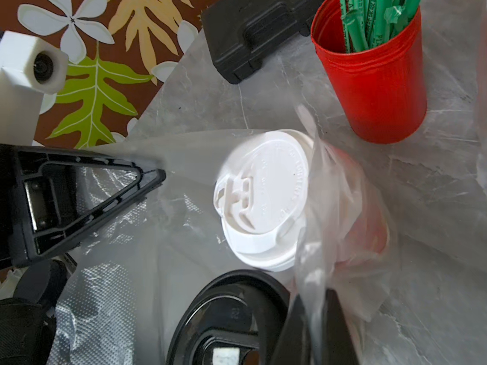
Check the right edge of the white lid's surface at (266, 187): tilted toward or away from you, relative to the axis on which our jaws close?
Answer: toward me
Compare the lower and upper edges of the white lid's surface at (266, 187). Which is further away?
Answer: the upper edge
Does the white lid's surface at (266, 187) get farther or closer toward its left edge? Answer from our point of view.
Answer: farther
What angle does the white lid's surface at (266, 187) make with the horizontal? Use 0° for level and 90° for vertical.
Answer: 6°
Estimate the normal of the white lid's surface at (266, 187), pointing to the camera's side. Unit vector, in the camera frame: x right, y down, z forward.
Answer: x=-0.58, y=-0.29, z=-0.76
